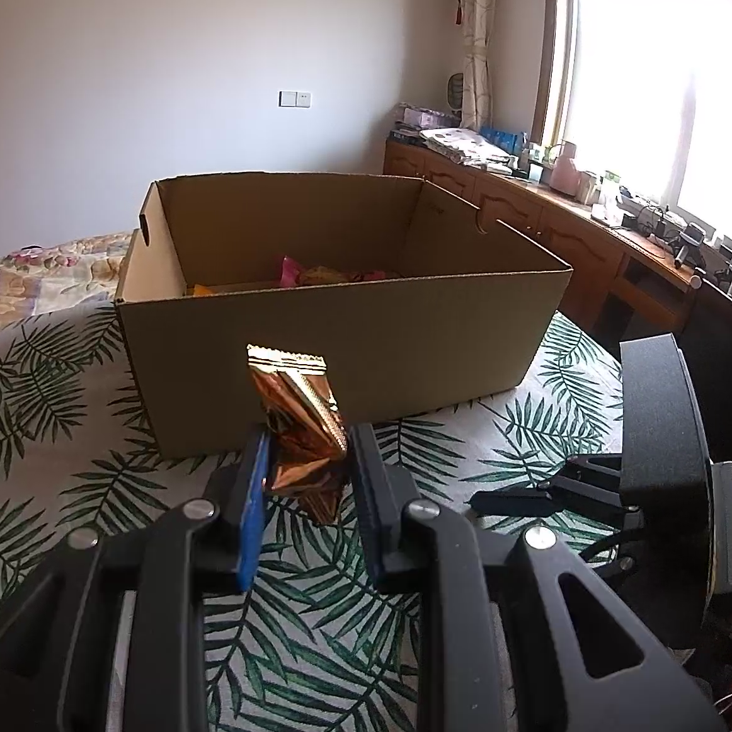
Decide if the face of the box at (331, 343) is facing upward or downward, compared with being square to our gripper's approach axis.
Down.

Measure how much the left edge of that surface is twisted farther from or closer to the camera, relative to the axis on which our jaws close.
Closer by 17 degrees.

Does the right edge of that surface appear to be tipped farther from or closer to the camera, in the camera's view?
Farther.

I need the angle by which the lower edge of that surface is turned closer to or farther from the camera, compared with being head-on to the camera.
Farther by 42 degrees.

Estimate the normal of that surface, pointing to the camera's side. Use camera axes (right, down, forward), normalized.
[0.39, 0.67, -0.63]

